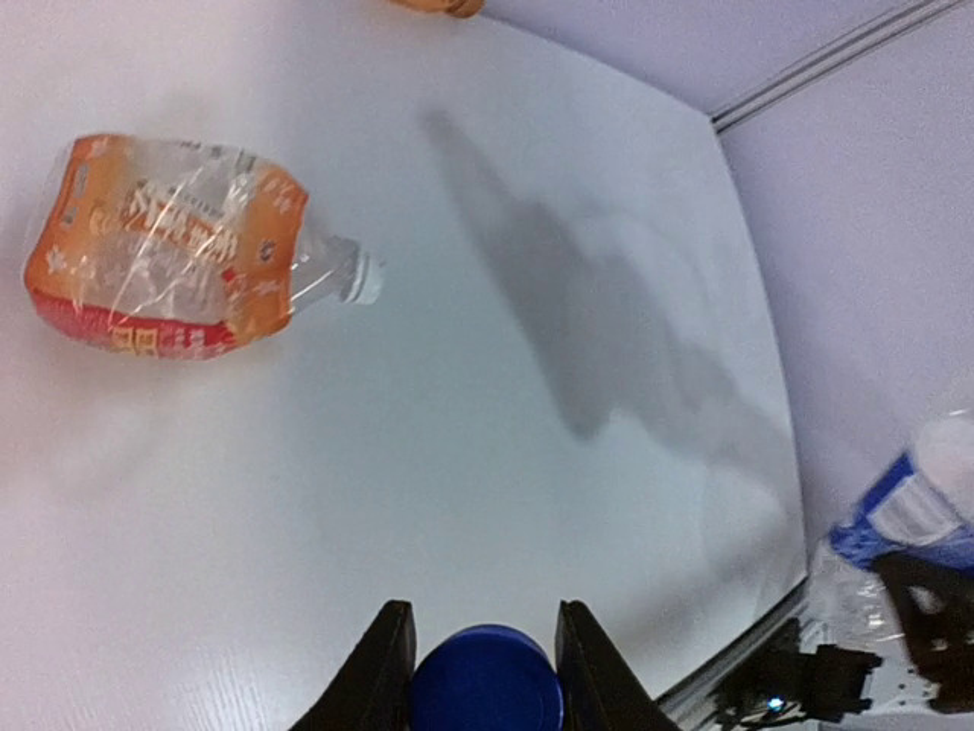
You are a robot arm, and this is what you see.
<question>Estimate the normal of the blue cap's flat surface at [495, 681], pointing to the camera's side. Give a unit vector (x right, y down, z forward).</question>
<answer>x=0.01, y=-0.70, z=-0.72</answer>
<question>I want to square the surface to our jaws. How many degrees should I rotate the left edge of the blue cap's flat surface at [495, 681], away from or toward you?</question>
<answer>0 degrees.</answer>
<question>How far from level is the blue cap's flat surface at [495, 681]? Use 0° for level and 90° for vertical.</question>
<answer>43 degrees.</answer>
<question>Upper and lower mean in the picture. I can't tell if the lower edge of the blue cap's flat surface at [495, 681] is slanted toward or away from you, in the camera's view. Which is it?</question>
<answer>Toward.</answer>
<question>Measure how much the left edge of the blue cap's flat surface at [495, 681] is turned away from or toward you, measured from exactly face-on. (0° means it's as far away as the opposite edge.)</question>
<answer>2 degrees toward.</answer>
